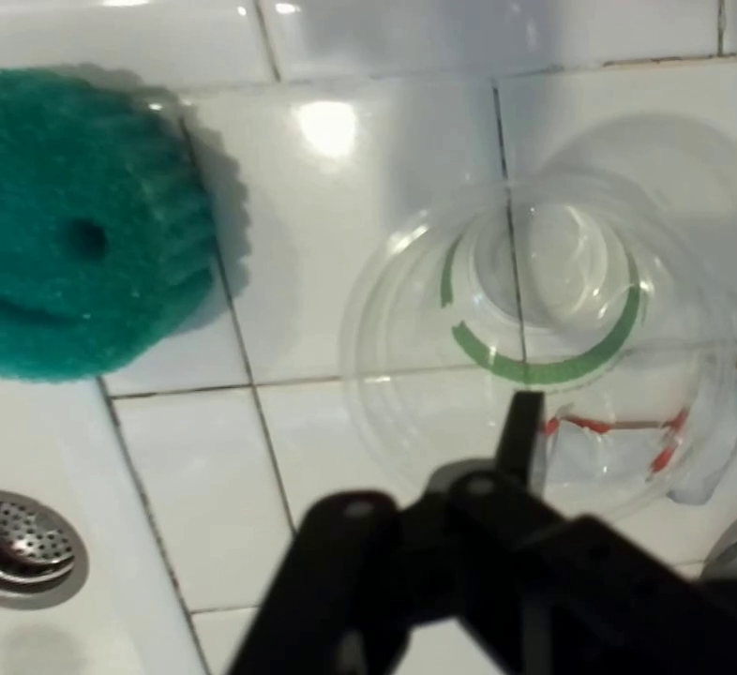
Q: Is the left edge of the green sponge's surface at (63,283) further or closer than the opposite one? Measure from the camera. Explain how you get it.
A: Normal (right, down, forward): (-0.18, 0.38, -0.91)
Result: further
